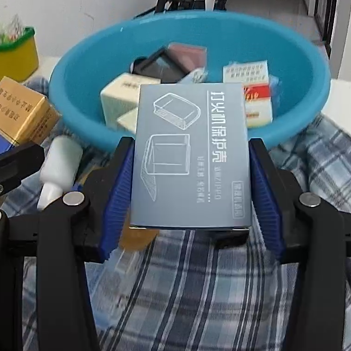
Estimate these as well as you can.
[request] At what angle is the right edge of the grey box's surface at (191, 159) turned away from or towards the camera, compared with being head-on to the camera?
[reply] 4 degrees towards
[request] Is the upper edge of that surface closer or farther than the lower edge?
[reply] Farther
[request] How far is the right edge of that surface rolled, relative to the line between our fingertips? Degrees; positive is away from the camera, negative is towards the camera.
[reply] -5
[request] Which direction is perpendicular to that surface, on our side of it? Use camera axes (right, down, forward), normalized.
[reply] (-0.13, -0.20, -0.97)
